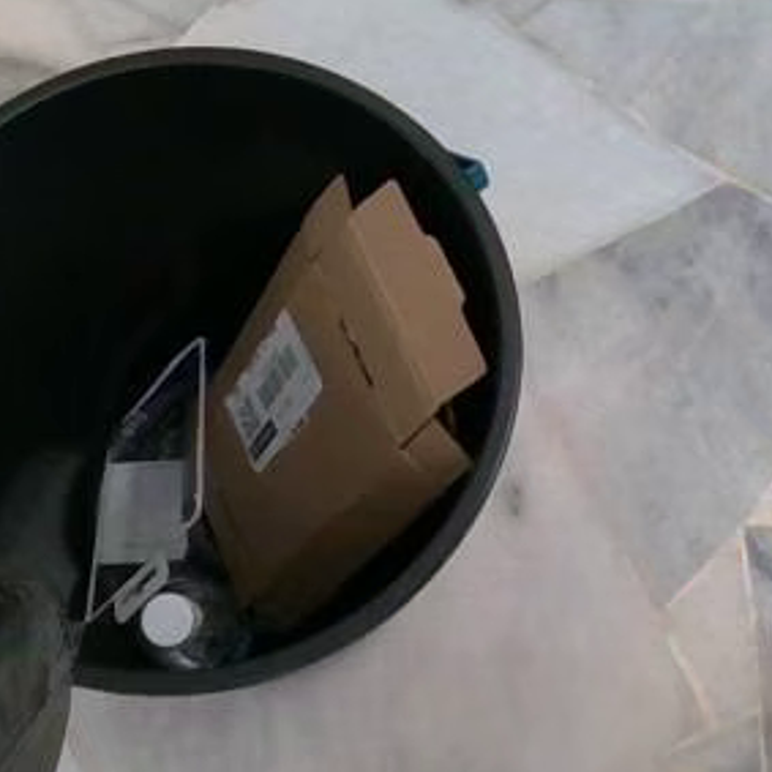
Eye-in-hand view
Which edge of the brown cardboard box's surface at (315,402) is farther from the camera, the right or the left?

Left.

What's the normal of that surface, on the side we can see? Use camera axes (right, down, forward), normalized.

[-0.82, 0.15, -0.56]

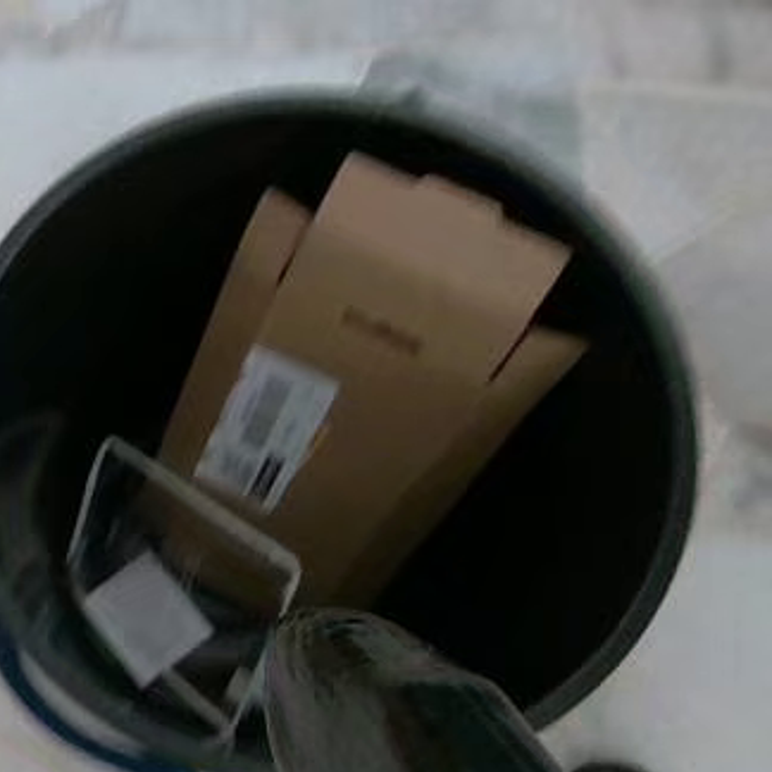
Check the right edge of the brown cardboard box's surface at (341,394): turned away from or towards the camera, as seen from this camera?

Towards.

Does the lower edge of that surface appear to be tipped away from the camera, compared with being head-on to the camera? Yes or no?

Yes.

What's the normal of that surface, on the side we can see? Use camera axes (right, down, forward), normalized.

[-0.26, 0.53, -0.81]

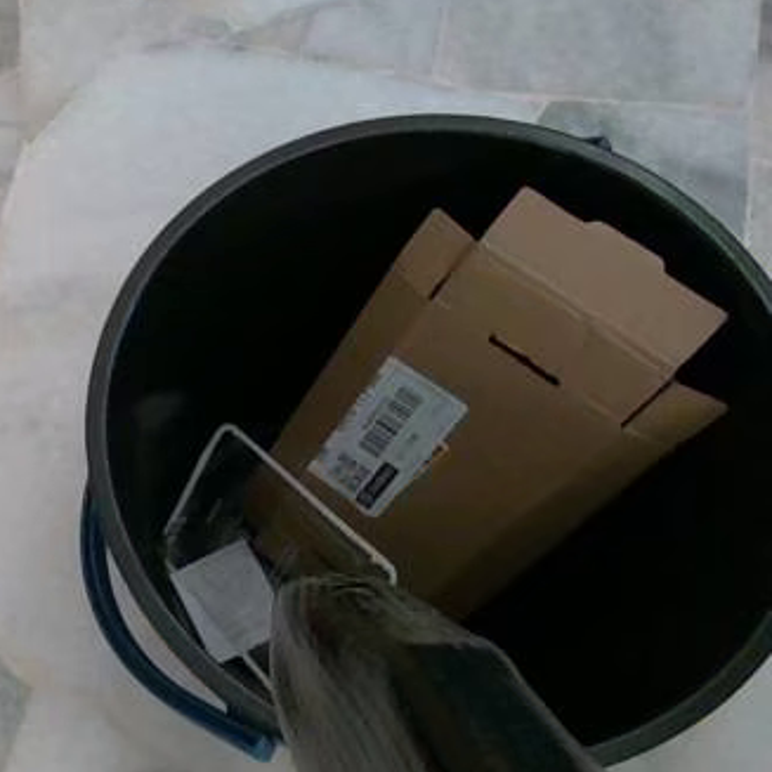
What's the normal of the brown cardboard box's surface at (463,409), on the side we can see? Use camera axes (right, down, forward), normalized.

[-0.42, 0.44, -0.80]

